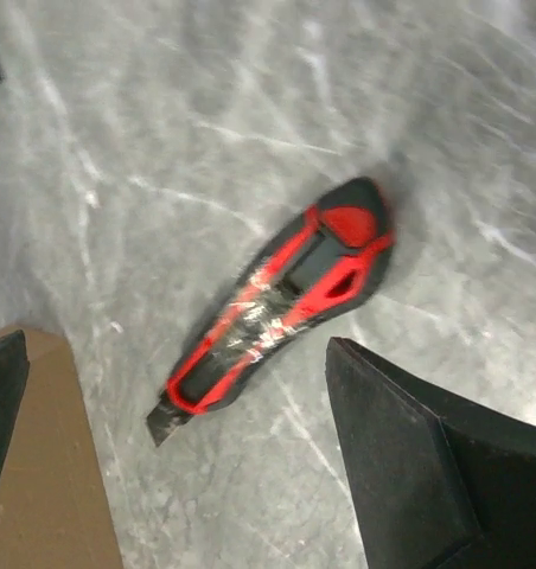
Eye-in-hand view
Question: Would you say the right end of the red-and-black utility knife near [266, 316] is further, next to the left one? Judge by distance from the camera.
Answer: nope

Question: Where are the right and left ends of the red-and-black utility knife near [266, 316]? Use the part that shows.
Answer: [389, 196] and [145, 432]

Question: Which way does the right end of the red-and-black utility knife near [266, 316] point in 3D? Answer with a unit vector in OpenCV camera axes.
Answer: (0.56, -0.58, -0.59)

